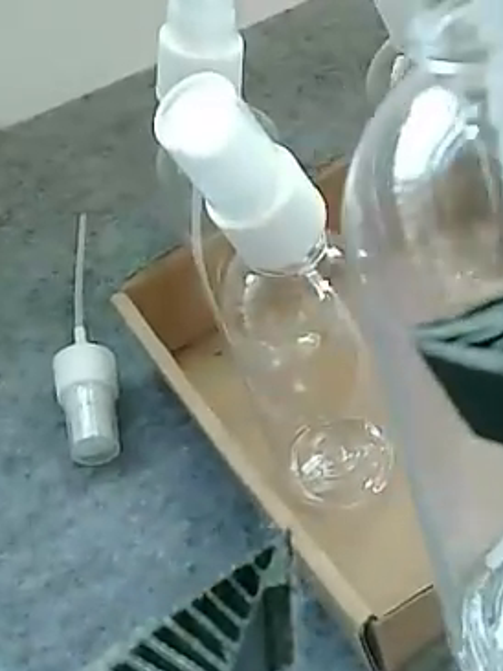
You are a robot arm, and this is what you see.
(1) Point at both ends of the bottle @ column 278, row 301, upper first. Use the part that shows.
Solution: column 215, row 67 and column 335, row 513
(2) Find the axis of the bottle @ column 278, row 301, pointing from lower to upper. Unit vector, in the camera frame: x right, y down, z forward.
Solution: [-0.19, -0.59, -0.78]
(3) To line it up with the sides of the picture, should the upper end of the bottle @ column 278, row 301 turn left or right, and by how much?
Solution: Turn it 15° right.
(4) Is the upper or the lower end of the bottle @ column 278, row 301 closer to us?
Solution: Upper.
